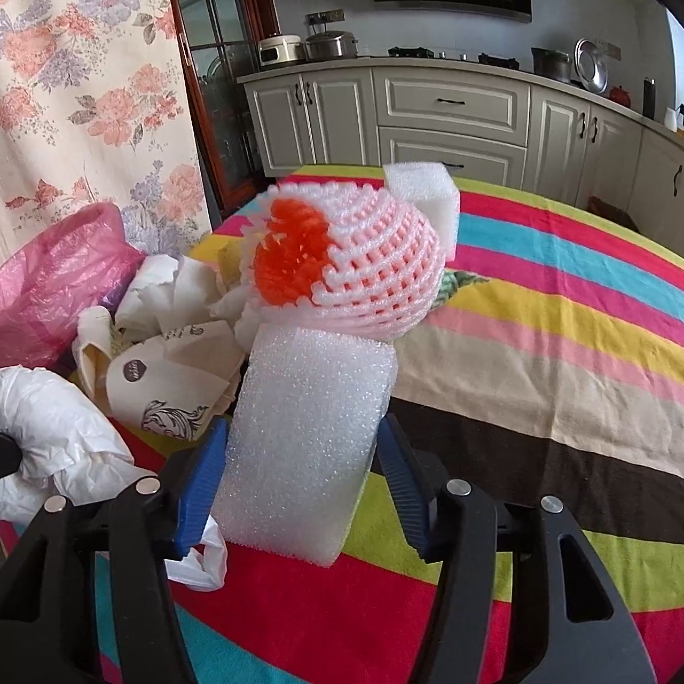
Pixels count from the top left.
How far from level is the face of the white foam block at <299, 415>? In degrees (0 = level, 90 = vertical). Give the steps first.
Normal (right, down, forward): x=-0.09, y=-0.27, z=-0.96
Up: x=-0.09, y=-0.65, z=-0.75
Result: 25 degrees.
